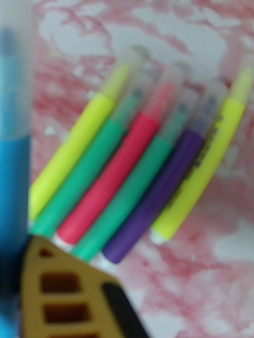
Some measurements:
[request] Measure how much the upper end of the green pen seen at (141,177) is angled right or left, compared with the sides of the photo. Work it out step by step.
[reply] Ends: upper (192,89); lower (78,258)
Result: 34° right
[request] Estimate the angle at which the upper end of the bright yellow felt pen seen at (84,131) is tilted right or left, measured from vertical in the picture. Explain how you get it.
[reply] Ends: upper (139,44); lower (23,214)
Result: 34° right
